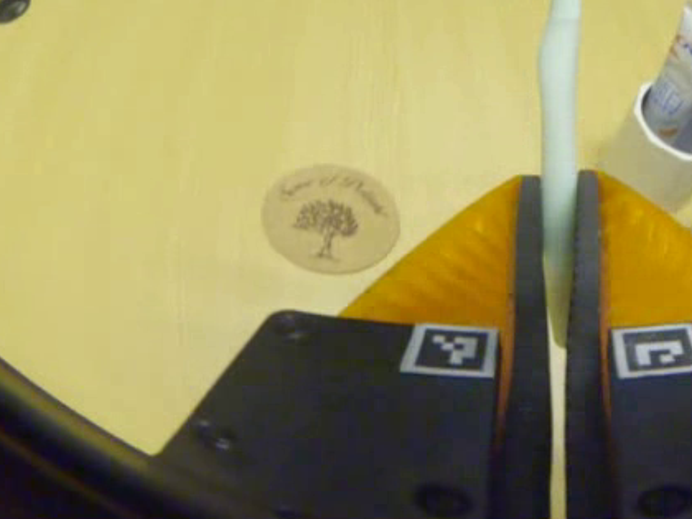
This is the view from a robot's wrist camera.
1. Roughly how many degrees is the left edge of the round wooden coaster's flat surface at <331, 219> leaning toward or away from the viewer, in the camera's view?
6° away
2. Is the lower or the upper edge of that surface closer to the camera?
lower
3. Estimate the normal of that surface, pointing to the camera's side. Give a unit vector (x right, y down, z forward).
x=-0.08, y=-0.29, z=-0.95
